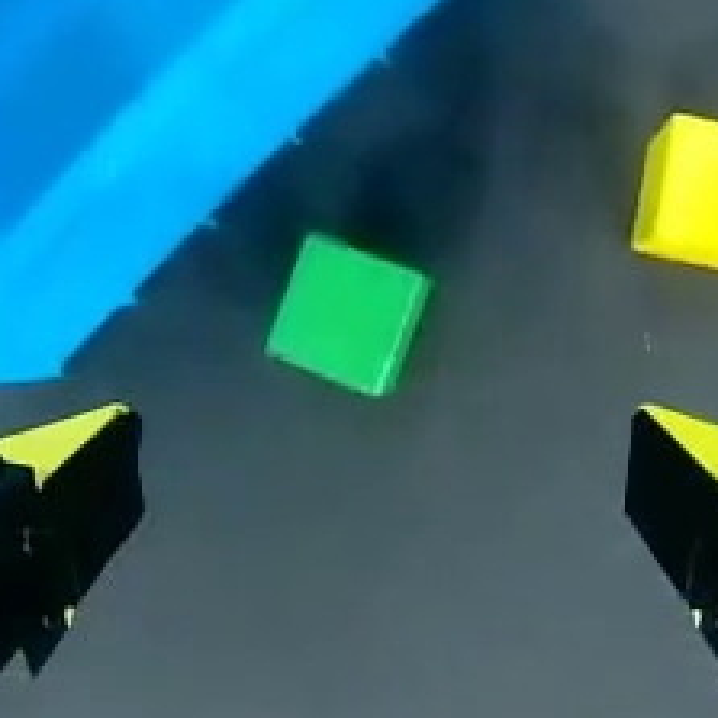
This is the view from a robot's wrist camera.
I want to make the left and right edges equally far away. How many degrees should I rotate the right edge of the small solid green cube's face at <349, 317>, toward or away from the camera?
turn it away from the camera by 12 deg
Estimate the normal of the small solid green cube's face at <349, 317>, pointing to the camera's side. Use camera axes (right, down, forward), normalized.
(-0.19, 0.08, -0.98)
